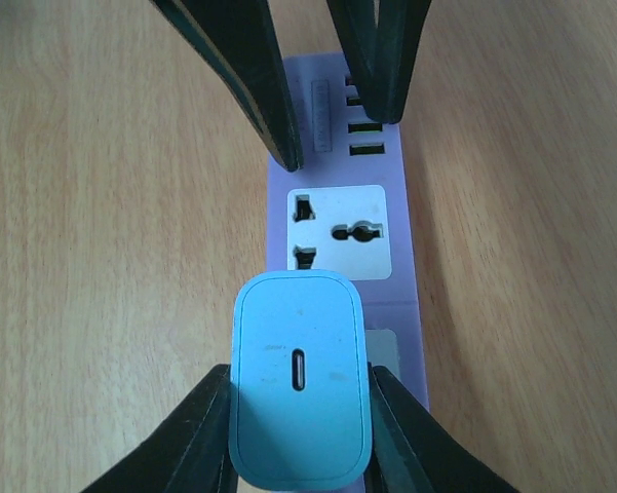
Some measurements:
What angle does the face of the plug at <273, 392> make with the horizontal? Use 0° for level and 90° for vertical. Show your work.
Normal (right, down, forward): x=-0.03, y=-0.31, z=-0.95
Up: x=-0.08, y=-0.33, z=-0.94
Result: 3 degrees
